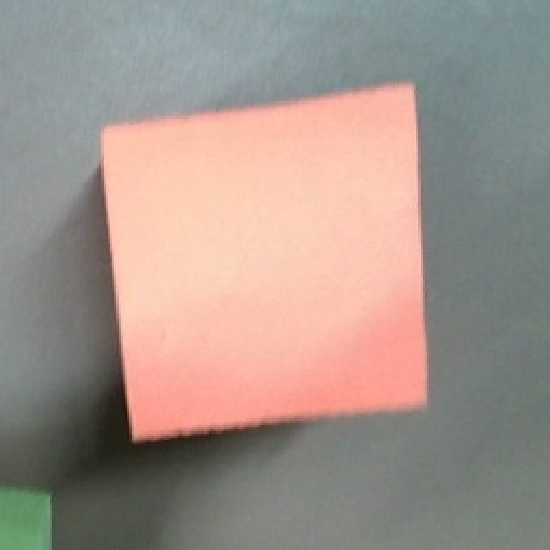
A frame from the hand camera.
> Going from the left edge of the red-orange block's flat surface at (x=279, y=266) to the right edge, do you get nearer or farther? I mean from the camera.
Farther.
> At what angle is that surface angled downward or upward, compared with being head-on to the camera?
Downward by 1°.
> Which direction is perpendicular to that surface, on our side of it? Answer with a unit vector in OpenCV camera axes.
[0.20, 0.03, -0.98]
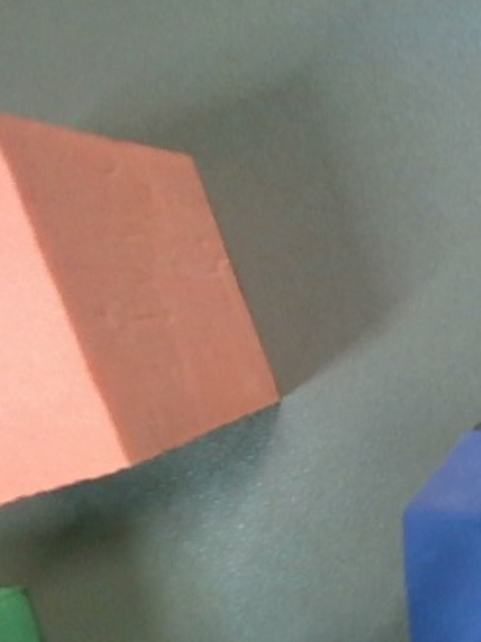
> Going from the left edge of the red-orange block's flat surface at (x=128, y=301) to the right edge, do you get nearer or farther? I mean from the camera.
Farther.
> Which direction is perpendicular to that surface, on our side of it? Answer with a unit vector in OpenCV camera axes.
[0.82, -0.29, -0.49]
